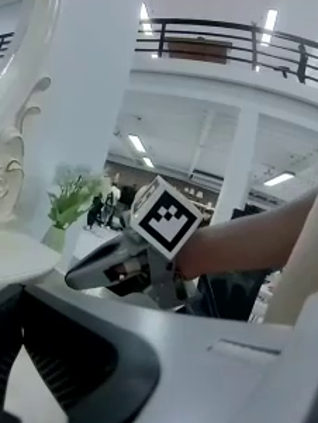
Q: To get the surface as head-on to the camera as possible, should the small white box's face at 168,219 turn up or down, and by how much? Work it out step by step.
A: Normal (right, down, forward): [0.28, 0.00, -0.96]
Result: Turn it up by 2 degrees.
